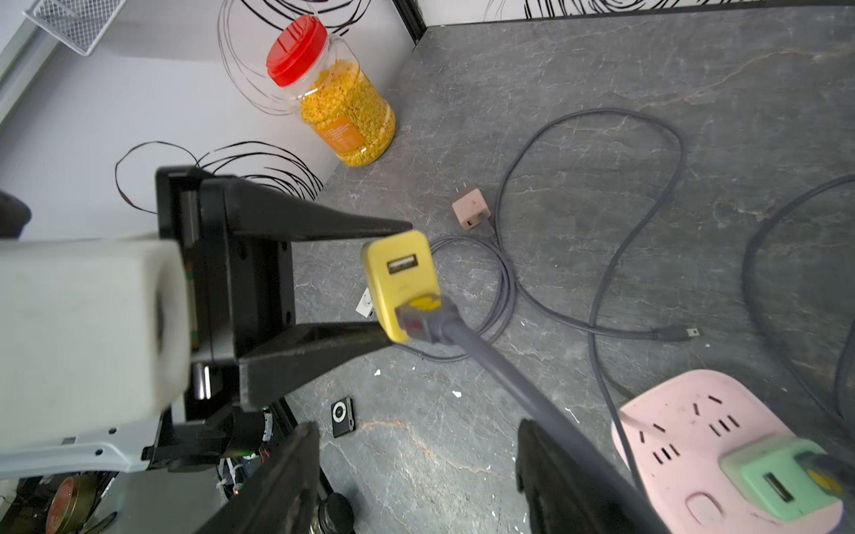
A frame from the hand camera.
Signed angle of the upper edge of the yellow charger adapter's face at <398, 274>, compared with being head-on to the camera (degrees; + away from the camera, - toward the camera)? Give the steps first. Normal (right, down, forward): (0.22, 0.01, -0.98)
Result: -2
